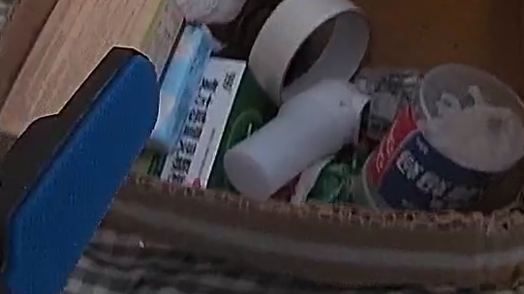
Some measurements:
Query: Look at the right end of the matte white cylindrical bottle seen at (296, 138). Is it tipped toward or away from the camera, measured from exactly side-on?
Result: Away.
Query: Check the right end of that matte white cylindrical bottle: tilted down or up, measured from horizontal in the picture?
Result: Up.
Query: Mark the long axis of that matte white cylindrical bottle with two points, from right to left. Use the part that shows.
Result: (358, 86) and (234, 188)
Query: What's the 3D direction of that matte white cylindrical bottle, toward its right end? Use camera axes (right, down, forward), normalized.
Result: [0.66, -0.53, 0.53]
